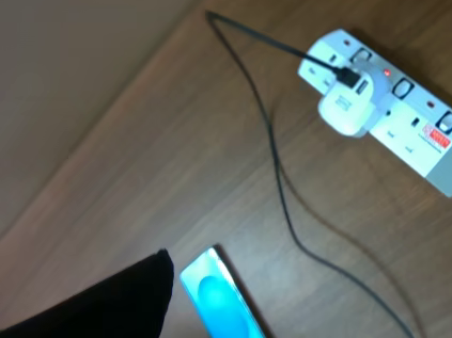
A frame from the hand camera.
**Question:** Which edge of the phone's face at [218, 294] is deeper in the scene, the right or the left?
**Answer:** The left edge.

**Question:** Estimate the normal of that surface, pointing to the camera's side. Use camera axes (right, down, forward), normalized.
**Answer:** (-0.61, 0.05, -0.79)

